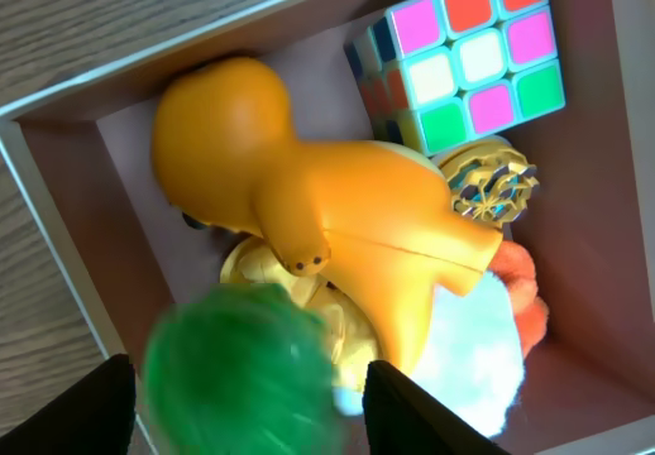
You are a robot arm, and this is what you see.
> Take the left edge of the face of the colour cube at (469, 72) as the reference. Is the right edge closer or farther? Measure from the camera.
Farther.
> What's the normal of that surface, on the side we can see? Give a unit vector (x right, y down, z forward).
x=0.19, y=0.24, z=-0.95
